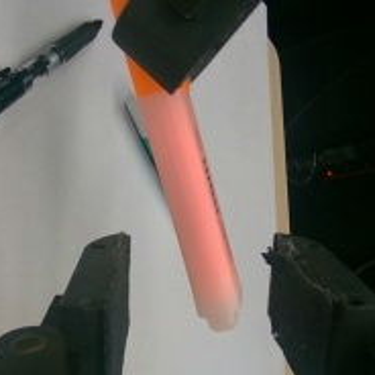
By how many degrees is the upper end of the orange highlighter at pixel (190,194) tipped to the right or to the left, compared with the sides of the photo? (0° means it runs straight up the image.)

Left by 17°

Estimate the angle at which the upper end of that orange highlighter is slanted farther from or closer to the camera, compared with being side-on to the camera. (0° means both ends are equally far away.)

Closer by 13°

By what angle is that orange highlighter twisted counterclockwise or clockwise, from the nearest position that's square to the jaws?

CCW by 18°

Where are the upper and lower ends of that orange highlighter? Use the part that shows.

(147,53) and (229,329)

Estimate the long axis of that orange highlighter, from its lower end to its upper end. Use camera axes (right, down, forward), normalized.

(-0.28, -0.94, -0.18)

